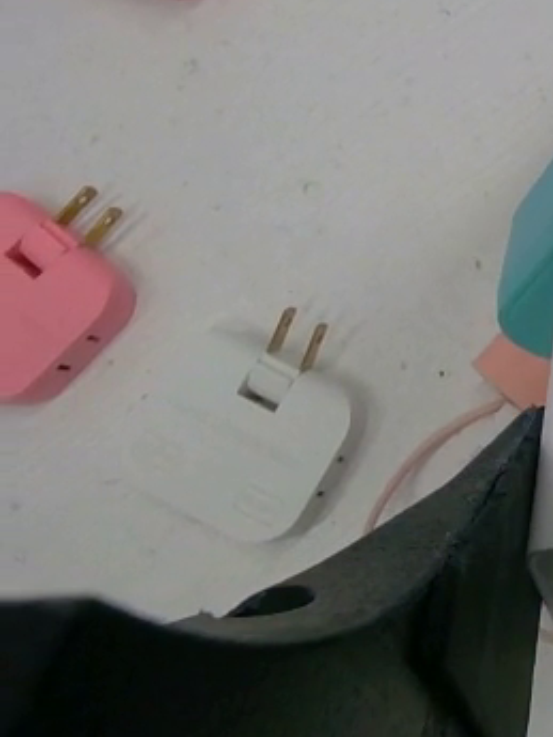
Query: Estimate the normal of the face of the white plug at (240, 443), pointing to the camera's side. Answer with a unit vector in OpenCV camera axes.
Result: (-0.36, -0.17, -0.92)
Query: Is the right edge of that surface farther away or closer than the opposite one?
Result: Closer.
